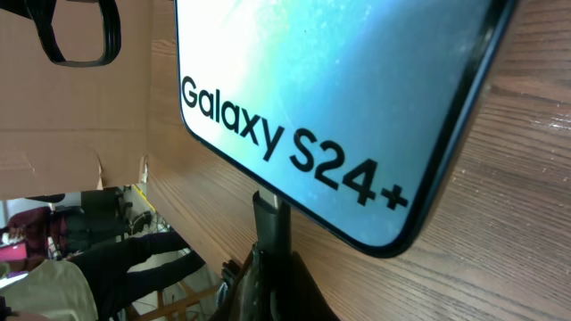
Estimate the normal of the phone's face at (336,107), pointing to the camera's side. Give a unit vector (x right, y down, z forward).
(-0.67, 0.22, -0.71)
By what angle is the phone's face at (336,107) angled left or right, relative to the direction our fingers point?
42 deg left
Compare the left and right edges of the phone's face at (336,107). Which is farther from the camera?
Left
